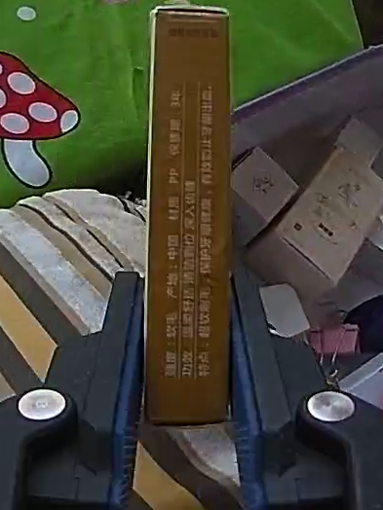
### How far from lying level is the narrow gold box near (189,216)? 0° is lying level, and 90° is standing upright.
15 deg

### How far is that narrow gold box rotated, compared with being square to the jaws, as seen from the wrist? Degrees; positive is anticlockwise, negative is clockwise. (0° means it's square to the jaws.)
-1

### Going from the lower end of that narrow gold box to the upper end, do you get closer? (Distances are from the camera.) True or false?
False

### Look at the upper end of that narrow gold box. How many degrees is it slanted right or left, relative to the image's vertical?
0 deg

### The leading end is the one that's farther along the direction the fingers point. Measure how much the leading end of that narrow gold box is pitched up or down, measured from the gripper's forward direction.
57 deg up

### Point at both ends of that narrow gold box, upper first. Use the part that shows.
(190,4) and (187,426)

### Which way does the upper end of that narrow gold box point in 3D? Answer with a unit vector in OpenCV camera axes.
[0.01, -0.99, 0.10]

